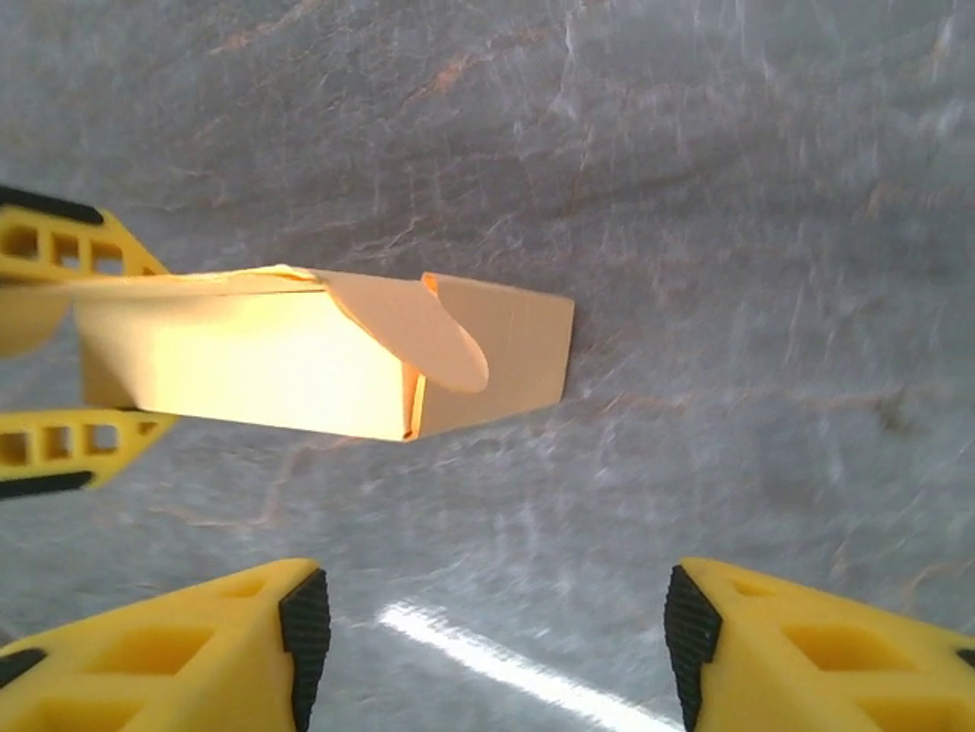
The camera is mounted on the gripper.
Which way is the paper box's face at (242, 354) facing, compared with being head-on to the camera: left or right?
left
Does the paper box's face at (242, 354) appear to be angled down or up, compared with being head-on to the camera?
down
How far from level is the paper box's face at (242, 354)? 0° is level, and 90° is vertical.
17°
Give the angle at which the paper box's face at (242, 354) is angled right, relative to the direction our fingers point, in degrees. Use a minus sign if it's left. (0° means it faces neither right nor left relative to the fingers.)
-28
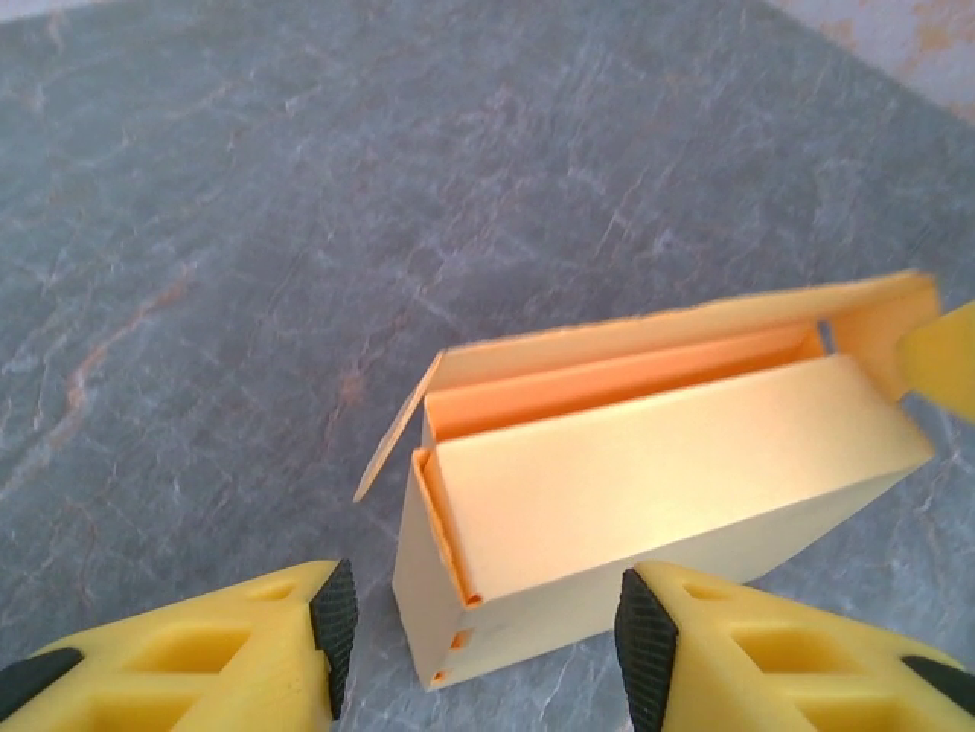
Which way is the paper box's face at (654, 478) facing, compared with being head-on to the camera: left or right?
right
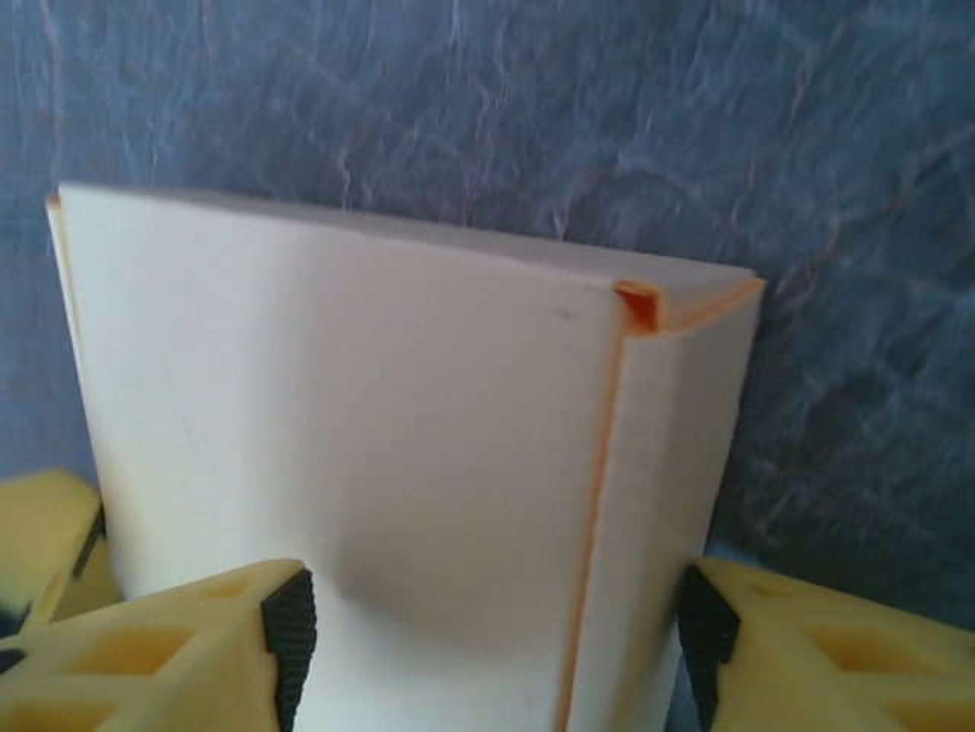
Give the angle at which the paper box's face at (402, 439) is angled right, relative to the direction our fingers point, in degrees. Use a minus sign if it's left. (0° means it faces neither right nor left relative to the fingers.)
-34
